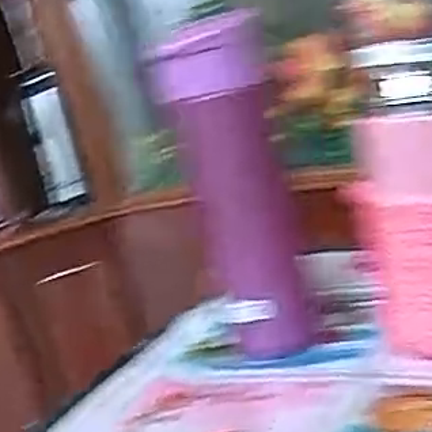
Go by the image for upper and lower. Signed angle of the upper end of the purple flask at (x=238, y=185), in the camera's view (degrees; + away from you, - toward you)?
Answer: -7
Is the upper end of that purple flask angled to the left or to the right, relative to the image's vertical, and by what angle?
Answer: 15° left.
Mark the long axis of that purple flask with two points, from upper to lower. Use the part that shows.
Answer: (x=191, y=18) and (x=279, y=356)
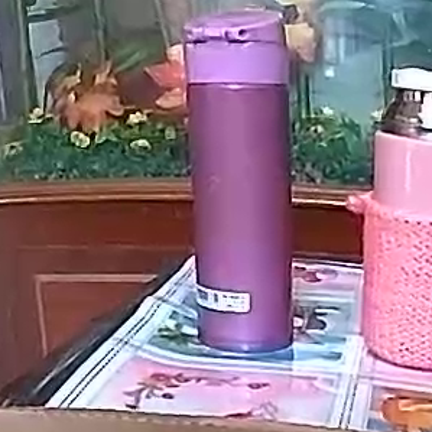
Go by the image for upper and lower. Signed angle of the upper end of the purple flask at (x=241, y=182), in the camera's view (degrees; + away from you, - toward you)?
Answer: -7
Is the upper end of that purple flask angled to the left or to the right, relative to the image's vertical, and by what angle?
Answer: 3° left.
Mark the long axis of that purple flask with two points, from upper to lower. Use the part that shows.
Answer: (x=228, y=9) and (x=248, y=357)
